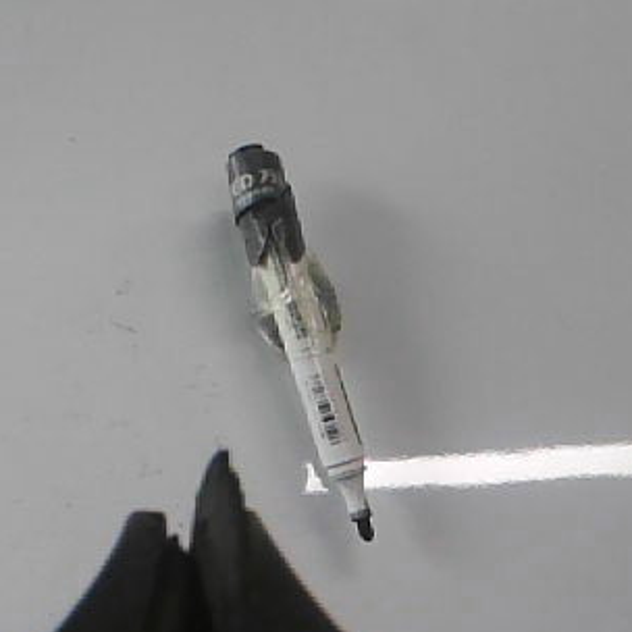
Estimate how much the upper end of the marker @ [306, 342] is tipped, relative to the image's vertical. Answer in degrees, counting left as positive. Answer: 18
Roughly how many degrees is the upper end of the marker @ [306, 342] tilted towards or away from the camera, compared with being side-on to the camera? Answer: away from the camera by 5°
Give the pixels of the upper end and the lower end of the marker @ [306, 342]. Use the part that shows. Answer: [243, 146] and [369, 539]
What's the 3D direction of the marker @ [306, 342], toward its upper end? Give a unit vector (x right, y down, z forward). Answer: [-0.31, -0.95, 0.10]
